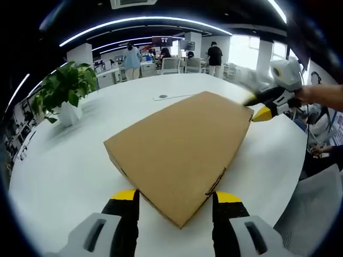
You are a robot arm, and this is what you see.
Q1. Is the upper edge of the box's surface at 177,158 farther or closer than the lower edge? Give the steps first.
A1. Normal (right, down, forward): (-0.02, -0.78, -0.63)
Result: farther

